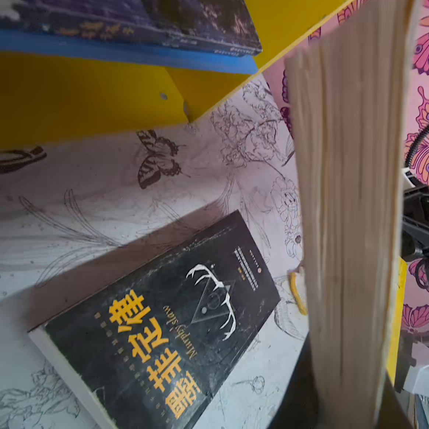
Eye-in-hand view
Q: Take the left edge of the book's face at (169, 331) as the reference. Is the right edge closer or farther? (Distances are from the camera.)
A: farther
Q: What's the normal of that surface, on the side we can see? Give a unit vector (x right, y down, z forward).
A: x=0.63, y=-0.26, z=-0.73
